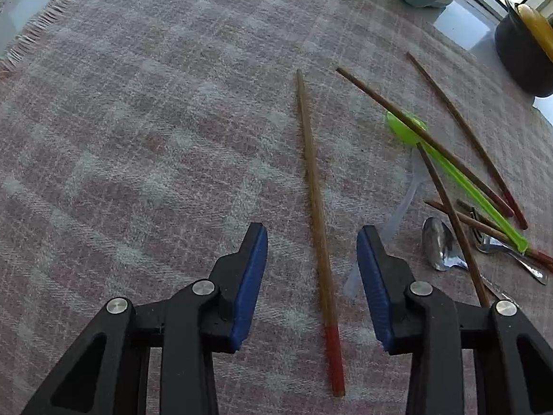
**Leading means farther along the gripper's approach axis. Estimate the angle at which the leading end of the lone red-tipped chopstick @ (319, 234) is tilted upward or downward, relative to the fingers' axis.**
53 degrees upward.

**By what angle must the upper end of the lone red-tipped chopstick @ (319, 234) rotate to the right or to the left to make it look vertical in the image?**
Turn it 7 degrees to the right.

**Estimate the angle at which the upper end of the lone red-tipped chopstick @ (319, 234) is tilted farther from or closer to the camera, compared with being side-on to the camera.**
9 degrees farther from the camera.

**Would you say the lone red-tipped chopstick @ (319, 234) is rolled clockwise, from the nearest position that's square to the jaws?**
No.

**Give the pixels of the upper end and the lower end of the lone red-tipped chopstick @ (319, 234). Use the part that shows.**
(299, 69) and (339, 396)

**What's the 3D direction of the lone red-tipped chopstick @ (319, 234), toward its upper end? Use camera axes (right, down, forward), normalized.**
[-0.08, -0.97, 0.22]

